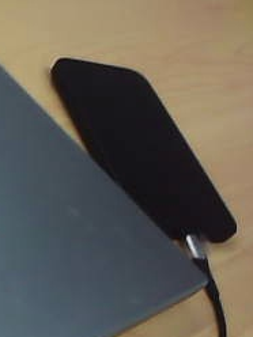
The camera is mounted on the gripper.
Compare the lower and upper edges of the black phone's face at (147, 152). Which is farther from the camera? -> Upper.
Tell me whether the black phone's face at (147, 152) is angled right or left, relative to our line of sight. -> Right.
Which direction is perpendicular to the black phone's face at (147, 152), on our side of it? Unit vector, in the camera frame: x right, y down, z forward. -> (0.53, -0.69, -0.49)
